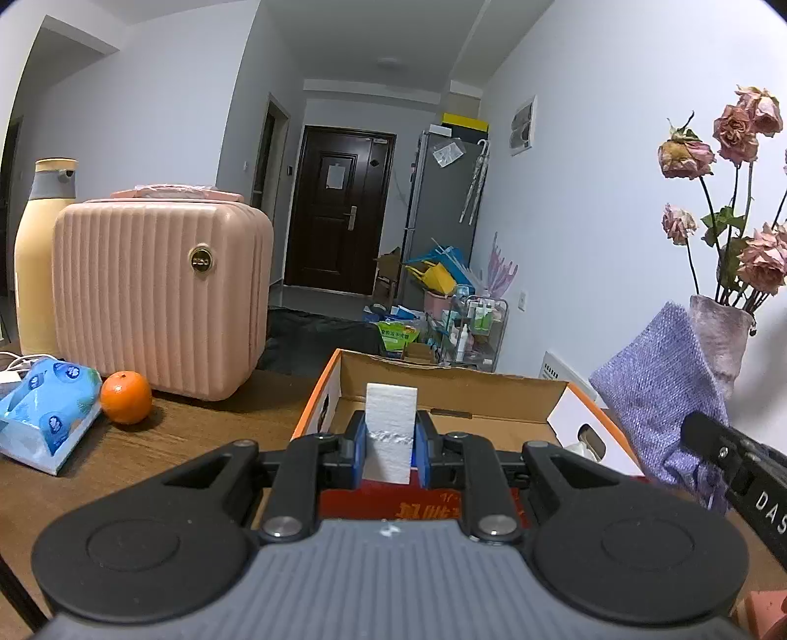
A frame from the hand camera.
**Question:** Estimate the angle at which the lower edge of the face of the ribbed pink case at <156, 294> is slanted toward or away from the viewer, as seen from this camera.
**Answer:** 13 degrees away

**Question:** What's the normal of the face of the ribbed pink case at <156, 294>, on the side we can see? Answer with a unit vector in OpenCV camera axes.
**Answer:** [0.08, 0.26, -0.96]

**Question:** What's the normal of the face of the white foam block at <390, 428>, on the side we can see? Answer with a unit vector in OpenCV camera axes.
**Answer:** [-0.07, -0.13, -0.99]

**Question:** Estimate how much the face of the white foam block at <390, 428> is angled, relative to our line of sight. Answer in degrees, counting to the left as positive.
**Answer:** 5

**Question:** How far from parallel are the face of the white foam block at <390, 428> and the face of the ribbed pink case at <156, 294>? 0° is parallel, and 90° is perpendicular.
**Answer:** 25 degrees

